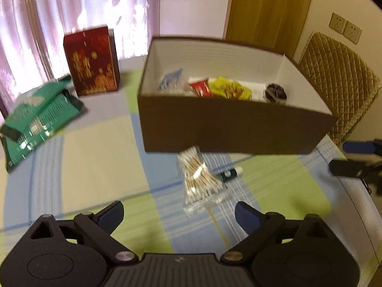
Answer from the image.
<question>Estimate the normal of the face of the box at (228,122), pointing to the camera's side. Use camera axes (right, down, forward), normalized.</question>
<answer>x=0.07, y=0.78, z=-0.62</answer>
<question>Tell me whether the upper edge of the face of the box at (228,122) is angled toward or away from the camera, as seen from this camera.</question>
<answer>Toward.</answer>
